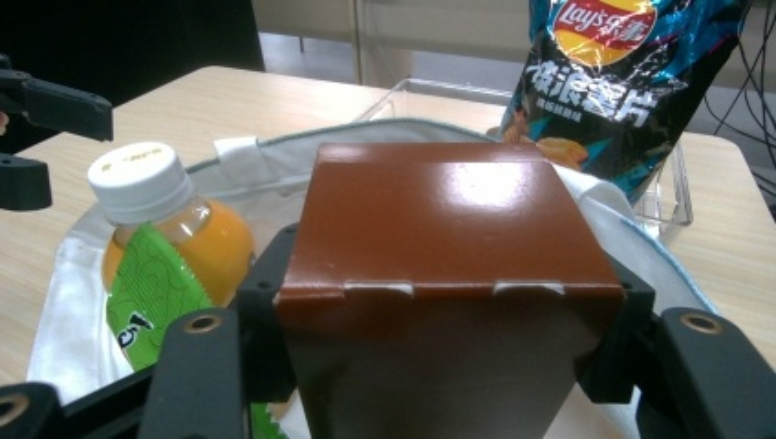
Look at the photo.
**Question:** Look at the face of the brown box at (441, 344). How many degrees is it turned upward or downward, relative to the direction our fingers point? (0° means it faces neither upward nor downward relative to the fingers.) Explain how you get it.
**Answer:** Normal (right, down, forward): x=0.03, y=0.59, z=-0.80
Fingers: x=-0.01, y=-0.31, z=0.95
Result: 19° downward

